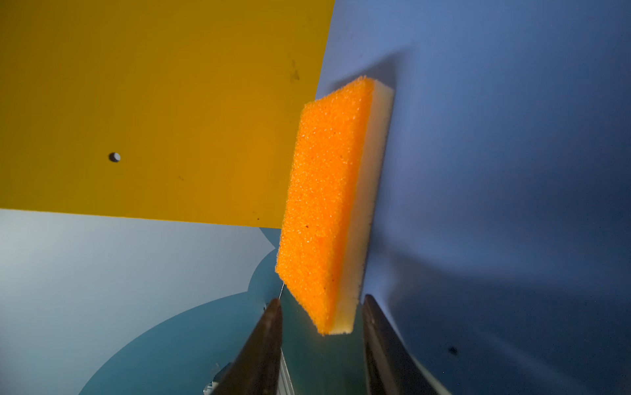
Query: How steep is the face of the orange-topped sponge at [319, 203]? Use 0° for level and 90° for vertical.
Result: 2 degrees
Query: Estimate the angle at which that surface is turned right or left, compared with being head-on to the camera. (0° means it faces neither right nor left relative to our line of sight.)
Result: 58 degrees left
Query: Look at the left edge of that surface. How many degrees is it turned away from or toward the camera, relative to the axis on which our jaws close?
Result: 58 degrees away
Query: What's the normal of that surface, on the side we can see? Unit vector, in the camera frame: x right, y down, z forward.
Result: [-0.85, -0.12, -0.51]
